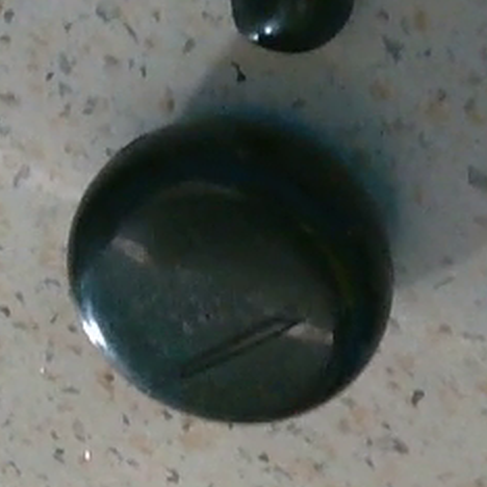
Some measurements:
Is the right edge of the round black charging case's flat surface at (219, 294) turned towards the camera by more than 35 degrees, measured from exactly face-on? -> no
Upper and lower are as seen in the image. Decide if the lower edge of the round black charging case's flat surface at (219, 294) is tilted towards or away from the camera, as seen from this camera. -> away from the camera
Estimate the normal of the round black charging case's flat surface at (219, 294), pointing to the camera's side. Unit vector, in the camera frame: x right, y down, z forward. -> [-0.18, 0.49, -0.86]
